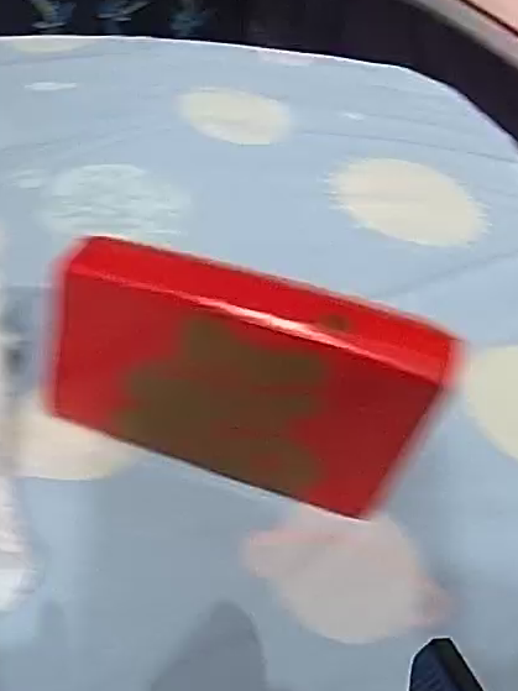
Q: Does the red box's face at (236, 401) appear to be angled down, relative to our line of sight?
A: Yep.
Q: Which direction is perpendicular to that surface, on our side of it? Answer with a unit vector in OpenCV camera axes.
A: x=-0.21, y=0.61, z=-0.77
